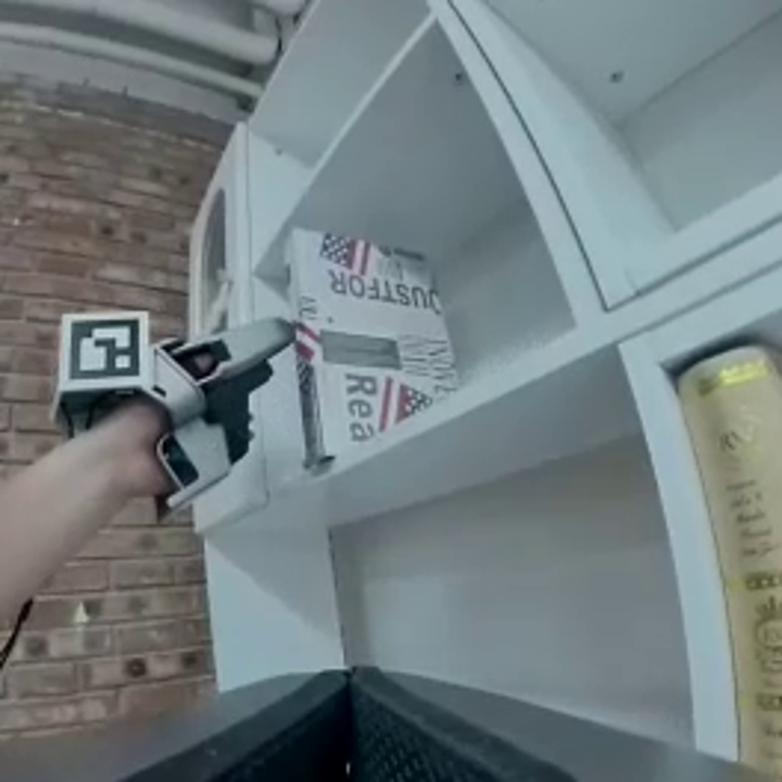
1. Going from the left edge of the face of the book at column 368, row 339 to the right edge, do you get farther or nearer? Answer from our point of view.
farther
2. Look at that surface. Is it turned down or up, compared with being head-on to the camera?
up
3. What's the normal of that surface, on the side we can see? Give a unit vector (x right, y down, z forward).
(0.47, -0.41, -0.78)
